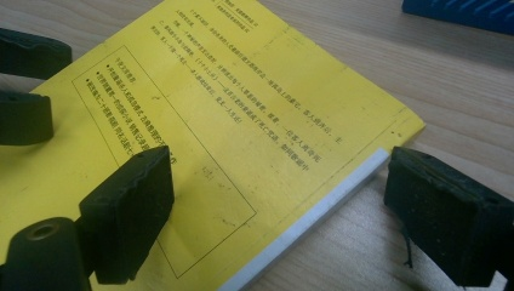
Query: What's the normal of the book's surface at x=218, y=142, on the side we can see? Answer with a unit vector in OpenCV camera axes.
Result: [-0.16, -0.41, -0.90]
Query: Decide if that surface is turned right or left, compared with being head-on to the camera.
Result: left
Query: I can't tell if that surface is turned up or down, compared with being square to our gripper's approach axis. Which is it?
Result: up
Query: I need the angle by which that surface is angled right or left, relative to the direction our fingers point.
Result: left by 13°
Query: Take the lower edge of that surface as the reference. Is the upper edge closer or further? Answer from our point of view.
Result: further
